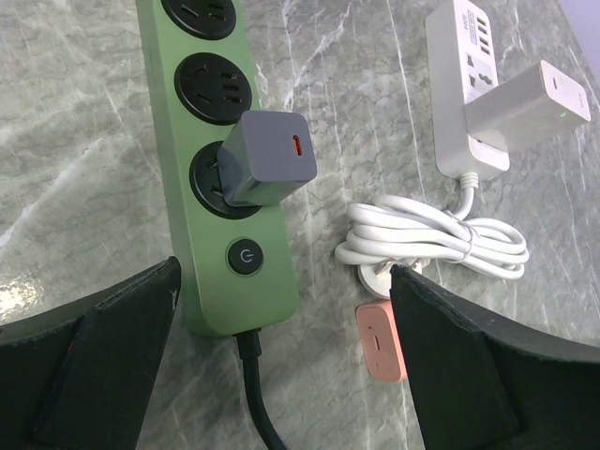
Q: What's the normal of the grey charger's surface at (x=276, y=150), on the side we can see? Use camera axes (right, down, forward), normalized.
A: [0.45, -0.24, -0.86]
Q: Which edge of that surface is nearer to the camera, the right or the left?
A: left
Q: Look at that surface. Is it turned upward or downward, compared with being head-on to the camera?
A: up
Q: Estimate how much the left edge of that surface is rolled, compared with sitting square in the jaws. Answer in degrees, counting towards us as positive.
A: 27
